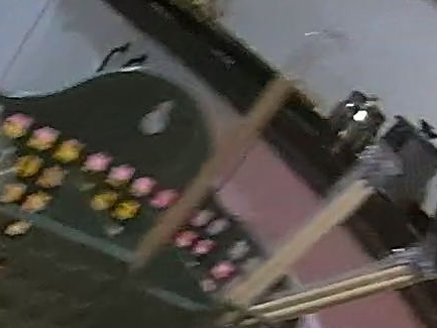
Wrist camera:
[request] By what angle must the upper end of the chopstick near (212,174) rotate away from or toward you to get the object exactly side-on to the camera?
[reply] Turn it away from me by 14 degrees
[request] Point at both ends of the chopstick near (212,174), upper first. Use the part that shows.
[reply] (291,78) and (130,268)
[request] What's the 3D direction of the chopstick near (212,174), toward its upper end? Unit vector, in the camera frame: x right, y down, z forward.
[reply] x=0.64, y=-0.74, z=-0.21
